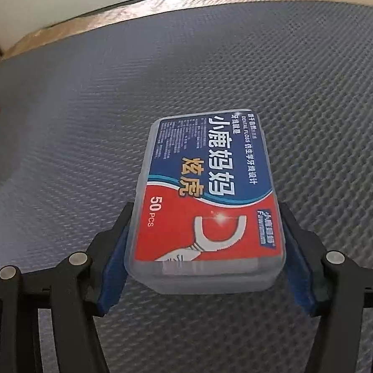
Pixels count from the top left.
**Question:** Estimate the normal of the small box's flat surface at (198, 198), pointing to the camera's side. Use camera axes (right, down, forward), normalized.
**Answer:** x=-0.17, y=-0.57, z=-0.80

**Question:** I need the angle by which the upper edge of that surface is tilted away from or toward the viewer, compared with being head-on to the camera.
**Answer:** 33 degrees away

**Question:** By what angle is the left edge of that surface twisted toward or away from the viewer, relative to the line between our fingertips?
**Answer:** 7 degrees away

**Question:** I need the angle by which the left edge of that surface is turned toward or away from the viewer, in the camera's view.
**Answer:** 9 degrees away

